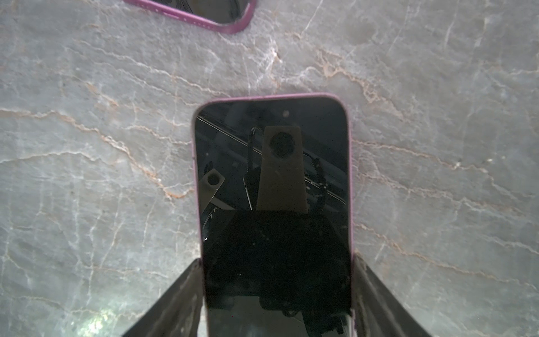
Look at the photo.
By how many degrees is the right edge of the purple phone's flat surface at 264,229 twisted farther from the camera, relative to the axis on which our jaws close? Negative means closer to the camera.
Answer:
-1
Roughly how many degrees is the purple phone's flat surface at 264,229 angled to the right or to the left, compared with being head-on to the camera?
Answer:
4 degrees to the left.
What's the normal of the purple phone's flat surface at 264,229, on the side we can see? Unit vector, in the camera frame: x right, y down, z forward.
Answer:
x=-0.05, y=0.06, z=-1.00
